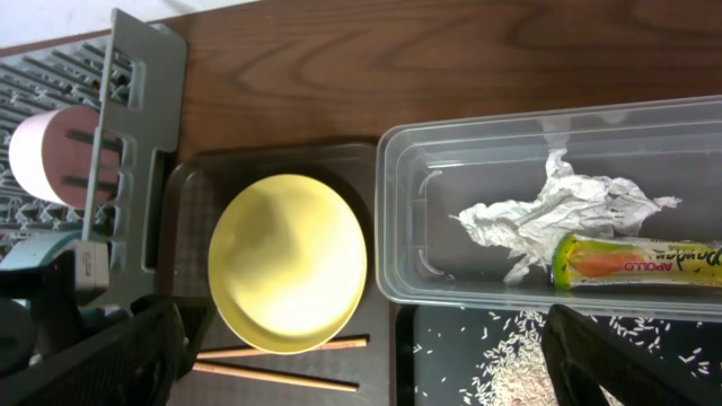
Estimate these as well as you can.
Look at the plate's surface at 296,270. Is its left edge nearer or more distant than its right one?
more distant
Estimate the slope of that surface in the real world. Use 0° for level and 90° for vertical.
1°
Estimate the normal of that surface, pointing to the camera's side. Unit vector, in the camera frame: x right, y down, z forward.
(-0.30, -0.13, -0.95)
